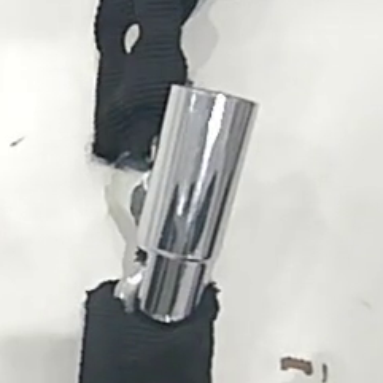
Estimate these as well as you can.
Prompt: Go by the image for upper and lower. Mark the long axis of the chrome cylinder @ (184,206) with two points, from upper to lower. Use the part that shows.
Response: (214,90) and (154,319)

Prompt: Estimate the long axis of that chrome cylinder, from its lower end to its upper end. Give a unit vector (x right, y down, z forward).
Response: (0.25, -0.97, -0.07)

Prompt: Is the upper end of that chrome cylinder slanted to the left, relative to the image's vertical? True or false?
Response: false

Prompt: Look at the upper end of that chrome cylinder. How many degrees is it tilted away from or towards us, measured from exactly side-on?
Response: towards us by 5 deg

